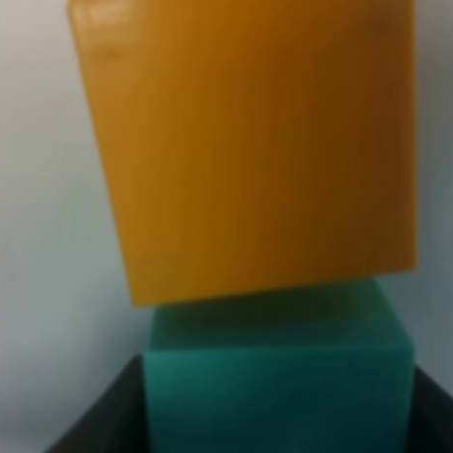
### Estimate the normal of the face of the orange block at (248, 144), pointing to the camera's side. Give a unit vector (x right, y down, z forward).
(0.06, 0.33, -0.94)

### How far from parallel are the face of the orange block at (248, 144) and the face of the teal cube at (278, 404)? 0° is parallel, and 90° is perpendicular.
5°

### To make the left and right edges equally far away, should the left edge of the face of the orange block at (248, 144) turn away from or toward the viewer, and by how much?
turn it 5° away from the viewer

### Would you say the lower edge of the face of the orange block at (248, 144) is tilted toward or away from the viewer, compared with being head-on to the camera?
away

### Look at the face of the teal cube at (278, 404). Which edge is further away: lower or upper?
lower

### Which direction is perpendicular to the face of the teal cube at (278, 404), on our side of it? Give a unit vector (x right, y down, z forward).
(-0.02, 0.29, -0.96)

